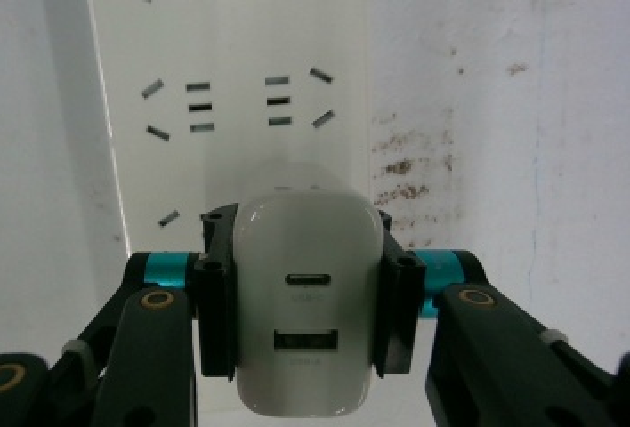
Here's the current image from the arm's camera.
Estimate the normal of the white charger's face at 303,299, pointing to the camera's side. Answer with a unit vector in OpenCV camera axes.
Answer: (0.15, 0.21, -0.97)
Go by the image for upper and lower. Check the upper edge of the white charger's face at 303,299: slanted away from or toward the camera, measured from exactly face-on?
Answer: Toward.
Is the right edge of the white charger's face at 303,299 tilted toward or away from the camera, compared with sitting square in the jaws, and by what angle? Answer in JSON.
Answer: {"direction": "toward", "degrees": 1}
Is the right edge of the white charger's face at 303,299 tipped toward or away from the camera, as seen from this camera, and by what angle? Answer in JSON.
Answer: {"direction": "away", "degrees": 7}
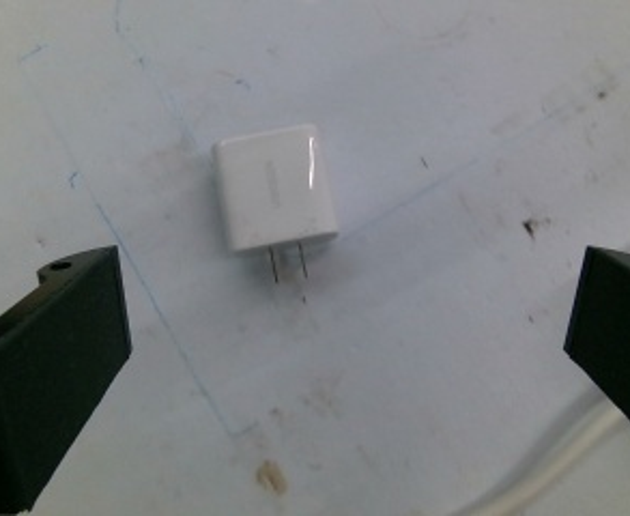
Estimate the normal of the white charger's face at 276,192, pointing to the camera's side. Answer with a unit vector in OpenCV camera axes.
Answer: (0.03, -0.15, -0.99)
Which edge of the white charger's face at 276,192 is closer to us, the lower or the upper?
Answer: Lower.
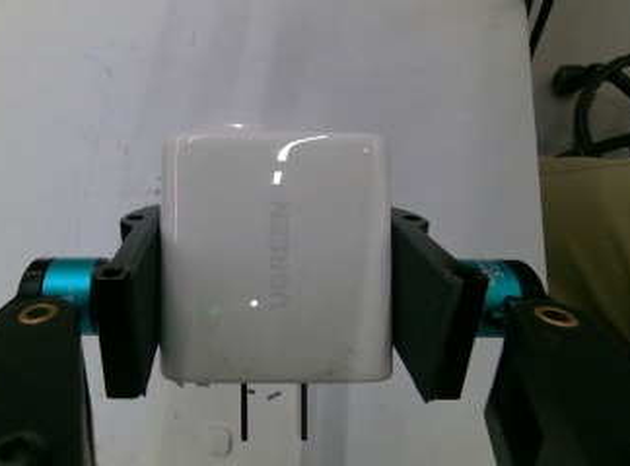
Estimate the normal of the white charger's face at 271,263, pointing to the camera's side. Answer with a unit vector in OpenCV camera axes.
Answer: (0.17, -0.05, -0.98)
